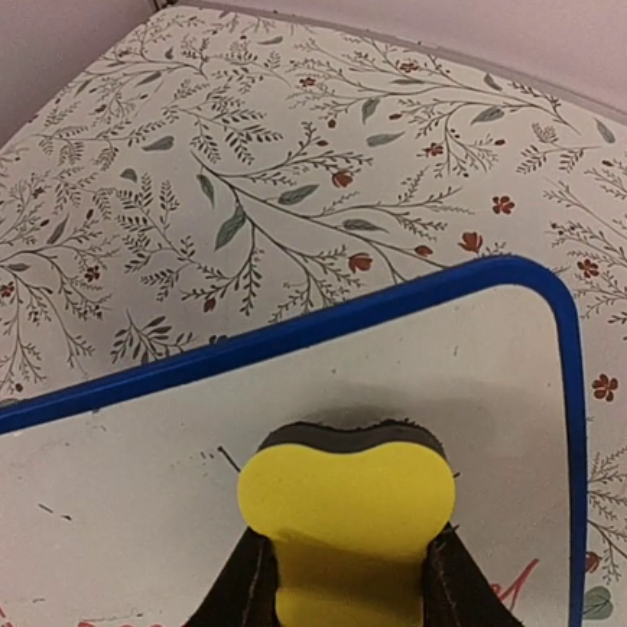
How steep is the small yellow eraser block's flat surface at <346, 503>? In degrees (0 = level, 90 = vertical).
23°

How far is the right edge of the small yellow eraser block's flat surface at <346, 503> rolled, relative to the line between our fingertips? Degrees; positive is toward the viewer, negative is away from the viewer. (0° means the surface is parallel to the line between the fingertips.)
5

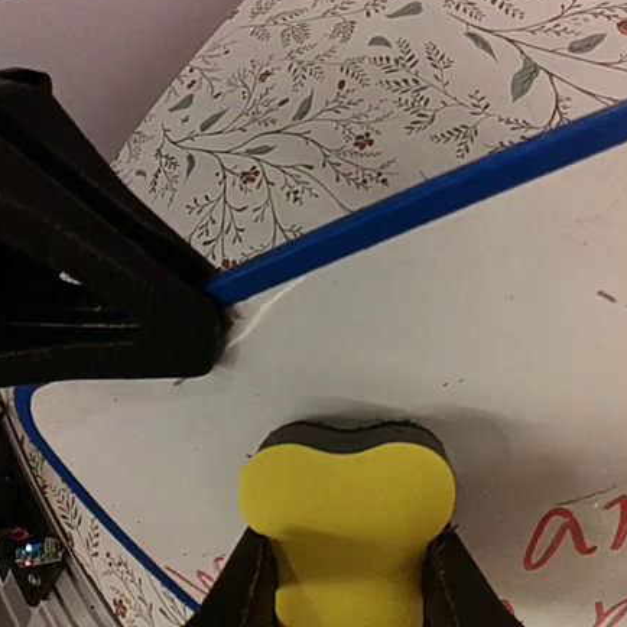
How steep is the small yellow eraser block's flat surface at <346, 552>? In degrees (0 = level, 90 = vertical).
35°

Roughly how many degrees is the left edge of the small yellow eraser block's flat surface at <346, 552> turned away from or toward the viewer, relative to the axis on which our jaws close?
away by 3°

